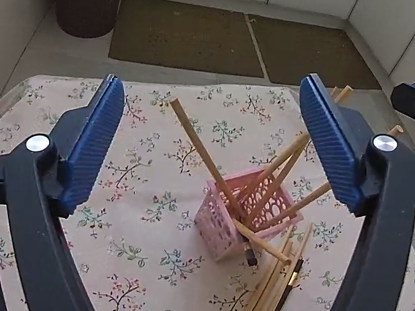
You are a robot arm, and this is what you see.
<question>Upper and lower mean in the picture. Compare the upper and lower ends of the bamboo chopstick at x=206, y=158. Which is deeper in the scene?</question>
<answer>lower</answer>
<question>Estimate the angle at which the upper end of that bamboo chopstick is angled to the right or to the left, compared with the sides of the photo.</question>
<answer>31 deg left</answer>
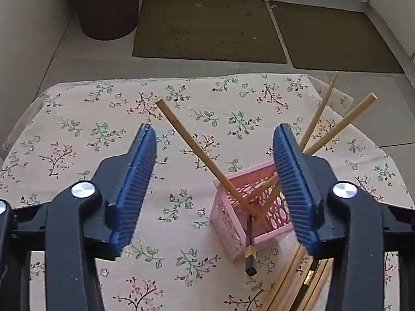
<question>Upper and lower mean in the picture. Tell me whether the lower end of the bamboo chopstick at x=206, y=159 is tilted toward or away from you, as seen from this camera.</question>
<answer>away</answer>
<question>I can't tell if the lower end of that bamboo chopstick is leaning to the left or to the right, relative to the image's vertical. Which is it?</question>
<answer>right</answer>
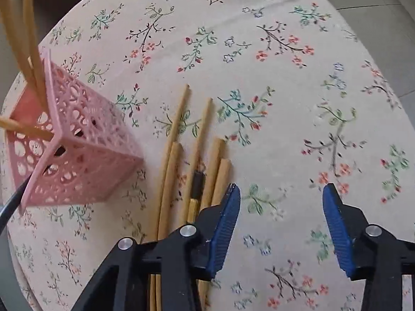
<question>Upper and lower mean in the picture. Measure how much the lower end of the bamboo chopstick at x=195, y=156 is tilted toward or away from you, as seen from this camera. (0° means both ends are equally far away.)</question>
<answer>3 deg toward</answer>
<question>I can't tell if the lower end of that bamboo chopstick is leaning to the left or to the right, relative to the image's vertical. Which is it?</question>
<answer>left</answer>
